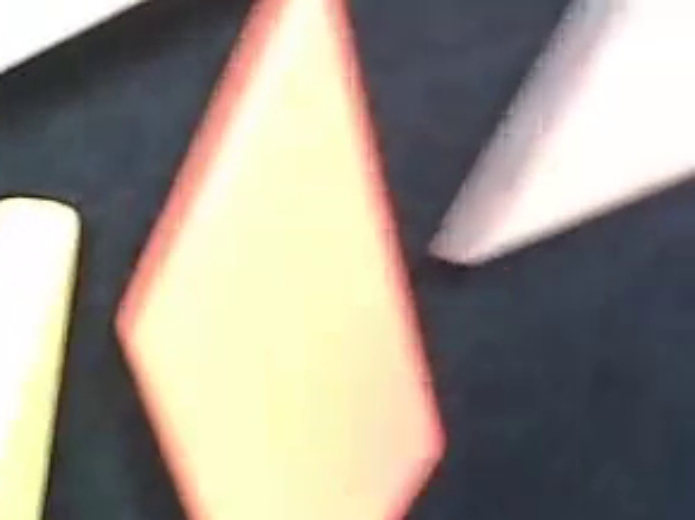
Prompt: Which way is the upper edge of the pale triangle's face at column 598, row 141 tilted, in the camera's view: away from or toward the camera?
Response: Toward.

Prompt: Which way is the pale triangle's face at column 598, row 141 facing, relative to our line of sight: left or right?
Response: Right.

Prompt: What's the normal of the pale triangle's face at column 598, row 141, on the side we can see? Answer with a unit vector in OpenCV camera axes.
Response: (0.38, 0.19, -0.90)

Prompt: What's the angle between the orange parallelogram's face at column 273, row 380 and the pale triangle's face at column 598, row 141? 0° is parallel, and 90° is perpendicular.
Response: 7°.

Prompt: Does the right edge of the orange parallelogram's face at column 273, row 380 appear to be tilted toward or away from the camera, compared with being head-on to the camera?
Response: Away.

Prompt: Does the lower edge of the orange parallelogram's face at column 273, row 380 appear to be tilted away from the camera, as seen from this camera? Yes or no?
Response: Yes.

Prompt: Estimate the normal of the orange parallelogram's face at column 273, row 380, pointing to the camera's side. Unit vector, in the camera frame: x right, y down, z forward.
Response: (0.50, 0.15, -0.85)

